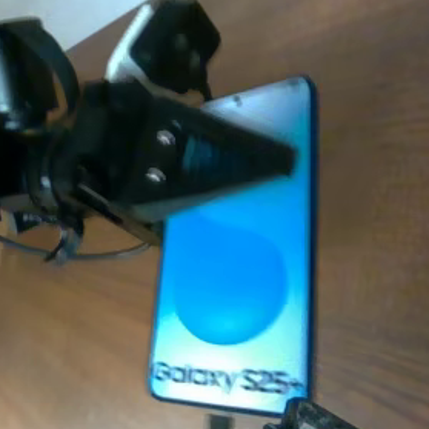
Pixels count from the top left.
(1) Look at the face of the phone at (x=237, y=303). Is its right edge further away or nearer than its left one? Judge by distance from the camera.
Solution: Nearer.
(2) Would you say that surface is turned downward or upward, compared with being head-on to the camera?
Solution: Up.
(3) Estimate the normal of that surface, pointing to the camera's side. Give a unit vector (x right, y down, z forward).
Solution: x=-0.44, y=-0.35, z=-0.82
